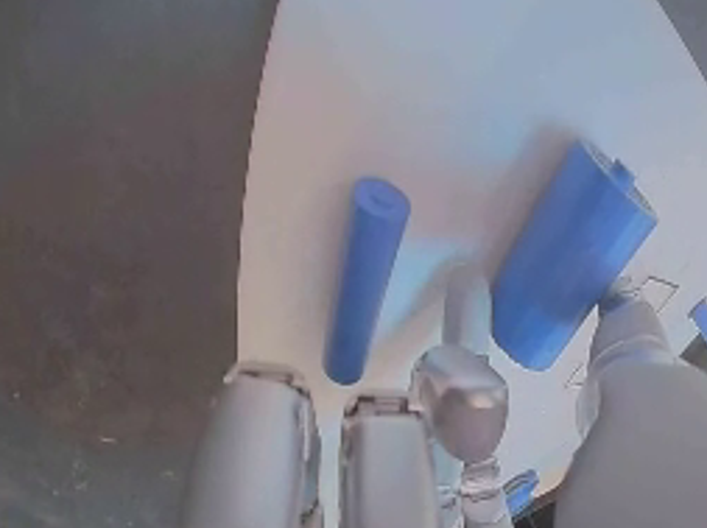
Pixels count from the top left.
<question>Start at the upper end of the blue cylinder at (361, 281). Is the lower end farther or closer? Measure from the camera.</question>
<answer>farther</answer>
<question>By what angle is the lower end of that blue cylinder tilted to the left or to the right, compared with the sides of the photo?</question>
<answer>to the left by 12°</answer>
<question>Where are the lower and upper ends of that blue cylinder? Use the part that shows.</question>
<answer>(342, 384) and (385, 180)</answer>
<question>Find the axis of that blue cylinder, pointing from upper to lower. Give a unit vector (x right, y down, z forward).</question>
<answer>[-0.19, 0.79, 0.58]</answer>
